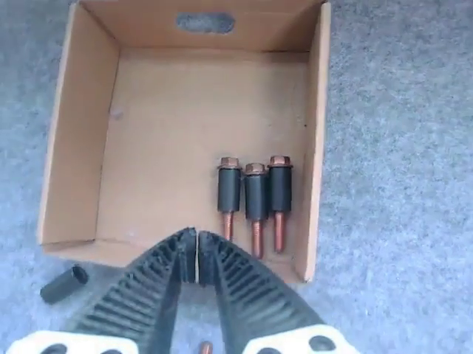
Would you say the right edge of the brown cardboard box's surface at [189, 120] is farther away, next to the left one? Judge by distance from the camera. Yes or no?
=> No
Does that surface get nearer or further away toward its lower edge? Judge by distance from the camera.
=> Nearer
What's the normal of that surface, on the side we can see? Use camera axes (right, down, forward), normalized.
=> (-0.15, -0.11, -0.98)
